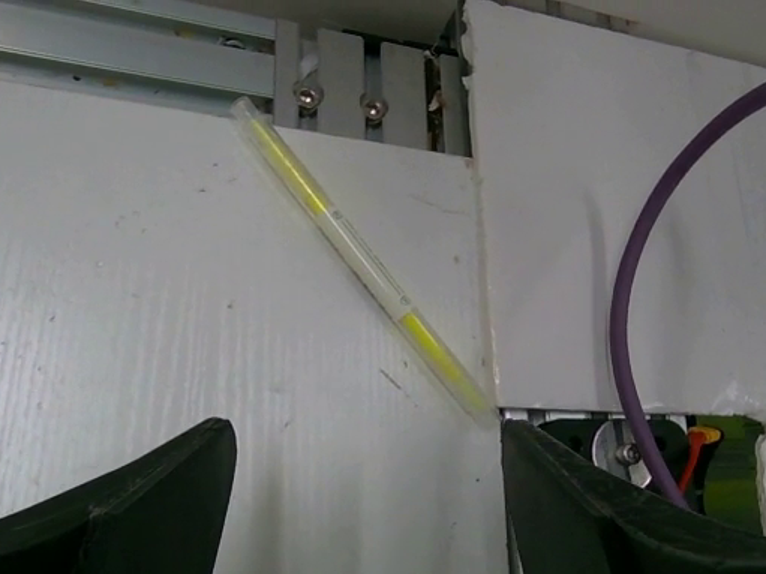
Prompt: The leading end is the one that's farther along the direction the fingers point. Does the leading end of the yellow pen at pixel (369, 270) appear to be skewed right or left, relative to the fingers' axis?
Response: left

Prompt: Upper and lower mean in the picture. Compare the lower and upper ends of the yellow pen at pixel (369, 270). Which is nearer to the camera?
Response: lower

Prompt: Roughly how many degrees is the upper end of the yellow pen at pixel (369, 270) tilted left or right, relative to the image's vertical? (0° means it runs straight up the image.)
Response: 39 degrees left

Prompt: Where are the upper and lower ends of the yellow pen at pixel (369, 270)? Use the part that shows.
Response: (235, 102) and (491, 424)

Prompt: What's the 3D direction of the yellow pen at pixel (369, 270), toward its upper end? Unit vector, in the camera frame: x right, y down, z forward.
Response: [-0.62, -0.78, 0.10]

